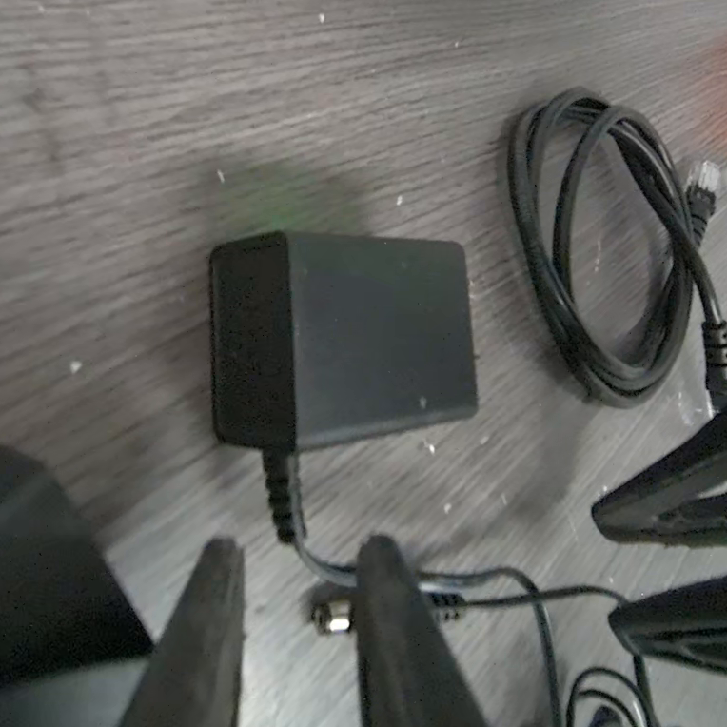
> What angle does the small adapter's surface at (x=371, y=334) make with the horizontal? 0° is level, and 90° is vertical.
1°
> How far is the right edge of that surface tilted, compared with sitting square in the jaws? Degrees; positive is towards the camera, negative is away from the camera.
-37
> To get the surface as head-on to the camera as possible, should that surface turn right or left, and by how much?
turn it left by 44°
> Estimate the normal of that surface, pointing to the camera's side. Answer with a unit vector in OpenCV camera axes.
[0.69, -0.01, -0.72]
